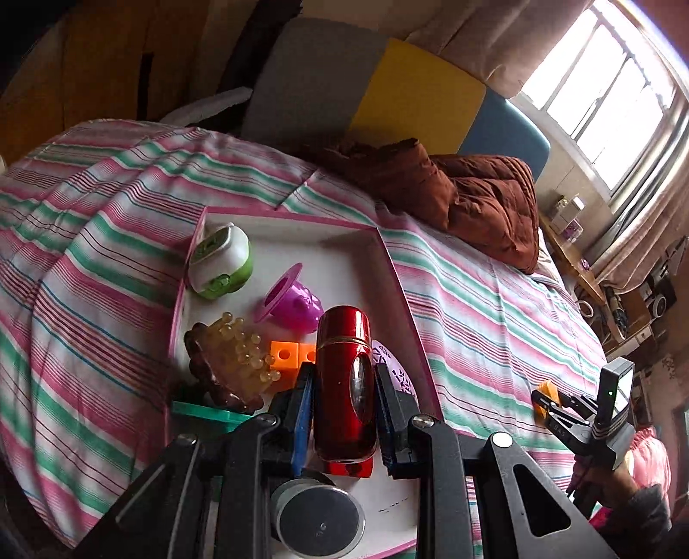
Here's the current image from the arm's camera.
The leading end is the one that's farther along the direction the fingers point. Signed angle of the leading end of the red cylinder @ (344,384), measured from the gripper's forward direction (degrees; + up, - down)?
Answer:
38
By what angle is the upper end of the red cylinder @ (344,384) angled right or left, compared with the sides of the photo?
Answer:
Right by 1 deg
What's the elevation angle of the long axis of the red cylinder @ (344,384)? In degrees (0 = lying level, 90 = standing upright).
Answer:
1 deg
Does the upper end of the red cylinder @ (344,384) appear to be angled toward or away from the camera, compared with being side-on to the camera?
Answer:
Away
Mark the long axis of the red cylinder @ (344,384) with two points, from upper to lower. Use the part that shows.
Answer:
(345,305) and (342,462)
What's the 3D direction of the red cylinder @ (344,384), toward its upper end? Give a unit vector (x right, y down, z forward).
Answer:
(0.01, -0.75, 0.66)
